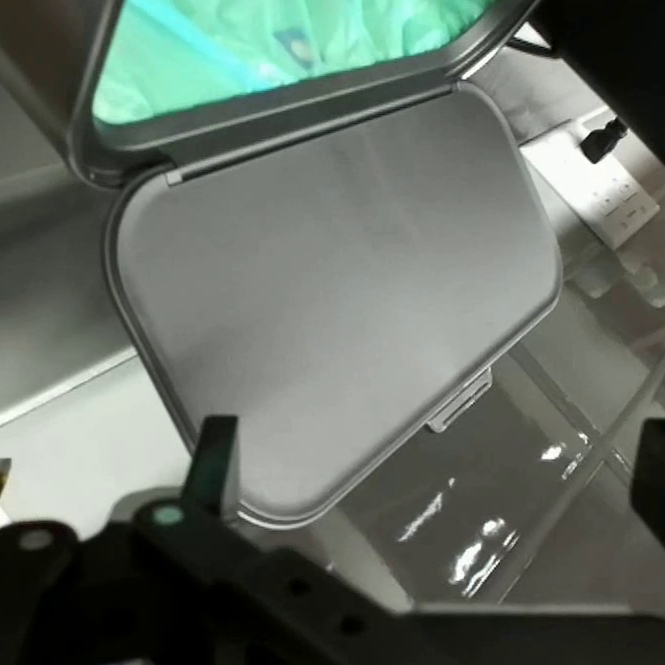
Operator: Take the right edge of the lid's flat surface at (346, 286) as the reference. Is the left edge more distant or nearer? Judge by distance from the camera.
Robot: Nearer
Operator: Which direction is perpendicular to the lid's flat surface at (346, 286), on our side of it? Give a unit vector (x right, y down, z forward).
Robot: [0.67, -0.24, -0.70]
